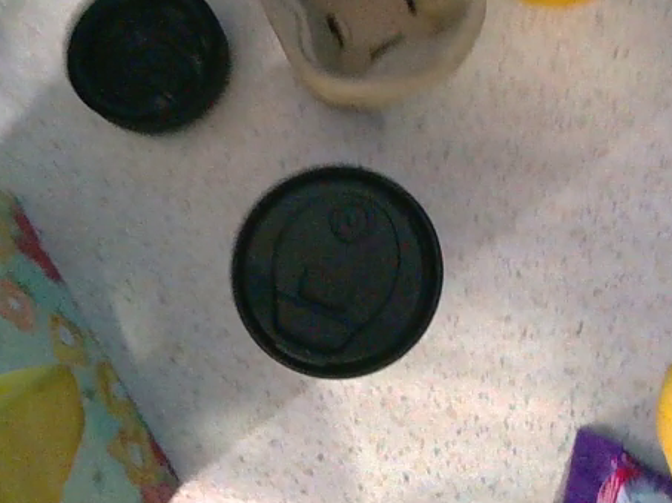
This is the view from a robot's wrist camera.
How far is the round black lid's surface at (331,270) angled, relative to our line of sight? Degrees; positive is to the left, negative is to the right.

5

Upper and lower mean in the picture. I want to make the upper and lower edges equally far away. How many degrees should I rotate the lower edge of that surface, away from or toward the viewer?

turn it away from the viewer by 1 deg

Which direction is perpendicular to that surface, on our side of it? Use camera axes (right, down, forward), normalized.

x=-0.08, y=-0.05, z=-1.00

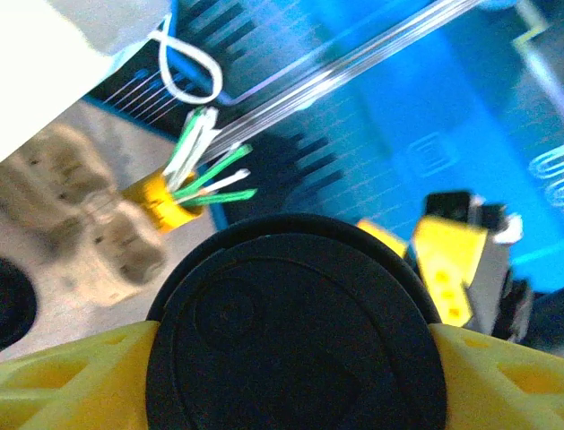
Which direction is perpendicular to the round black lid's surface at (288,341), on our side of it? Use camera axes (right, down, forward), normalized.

x=-0.13, y=-0.43, z=-0.90

